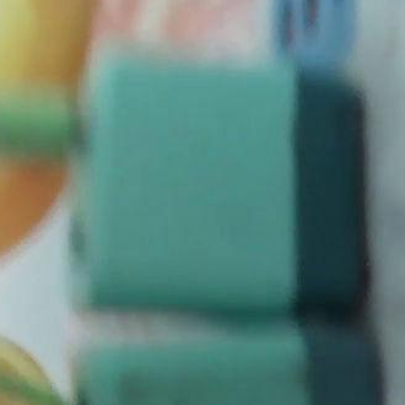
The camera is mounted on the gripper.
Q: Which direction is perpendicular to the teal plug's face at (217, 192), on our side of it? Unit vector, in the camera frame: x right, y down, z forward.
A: [0.10, -0.22, -0.97]
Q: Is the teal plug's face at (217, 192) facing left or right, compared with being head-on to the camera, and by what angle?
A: 7 degrees right
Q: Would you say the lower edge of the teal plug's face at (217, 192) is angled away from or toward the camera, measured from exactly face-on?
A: toward
